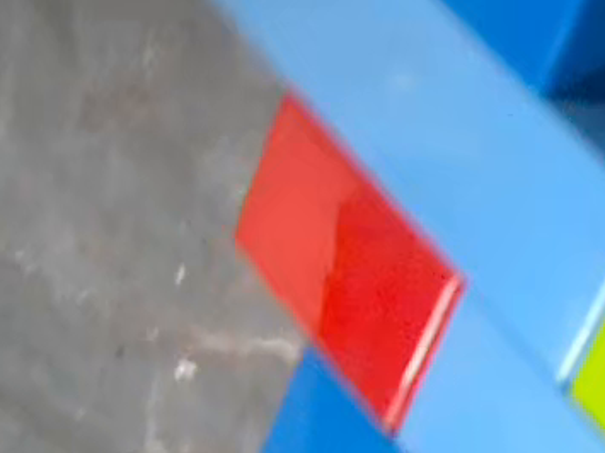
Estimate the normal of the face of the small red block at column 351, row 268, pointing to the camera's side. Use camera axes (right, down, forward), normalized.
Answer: x=-0.84, y=0.01, z=-0.54
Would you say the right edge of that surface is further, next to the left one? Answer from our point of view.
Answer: No.
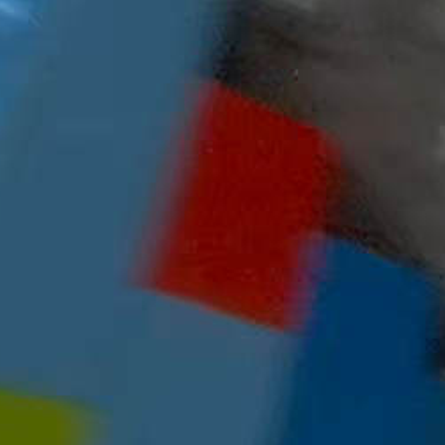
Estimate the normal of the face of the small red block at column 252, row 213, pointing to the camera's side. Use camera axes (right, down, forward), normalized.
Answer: x=0.55, y=-0.43, z=-0.71
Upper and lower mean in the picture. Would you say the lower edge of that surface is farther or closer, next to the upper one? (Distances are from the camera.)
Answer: Closer.
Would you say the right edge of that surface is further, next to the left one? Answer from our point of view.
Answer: Yes.
